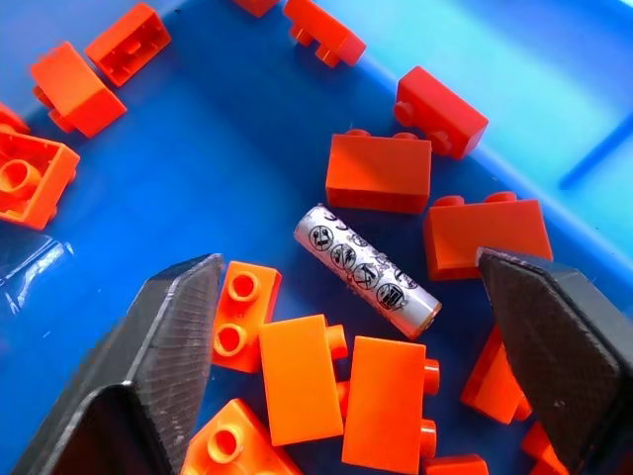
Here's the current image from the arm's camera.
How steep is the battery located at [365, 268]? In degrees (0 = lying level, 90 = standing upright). 2 deg
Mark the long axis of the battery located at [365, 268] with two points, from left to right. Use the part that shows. [304, 216] and [429, 324]
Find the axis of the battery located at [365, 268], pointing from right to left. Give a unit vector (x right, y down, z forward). [-0.72, -0.63, 0.27]
